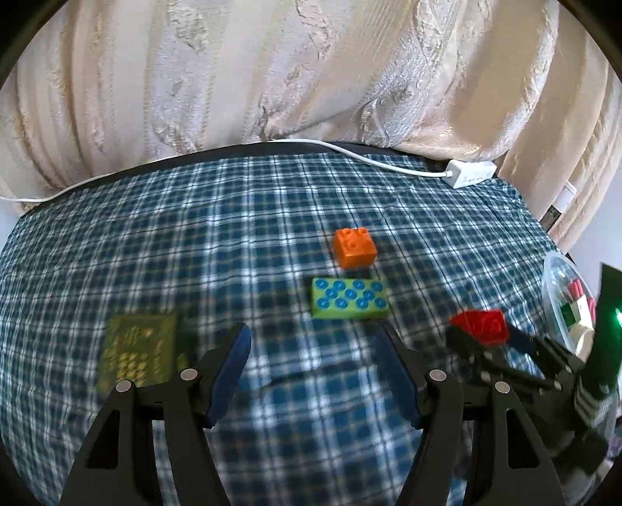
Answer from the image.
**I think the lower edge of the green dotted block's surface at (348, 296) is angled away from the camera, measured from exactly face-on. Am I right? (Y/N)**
N

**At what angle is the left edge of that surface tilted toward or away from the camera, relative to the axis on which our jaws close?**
toward the camera by 5 degrees

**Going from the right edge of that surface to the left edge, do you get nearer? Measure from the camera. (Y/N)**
Y

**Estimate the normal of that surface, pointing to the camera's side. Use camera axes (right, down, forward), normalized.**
[0.09, -0.63, -0.77]

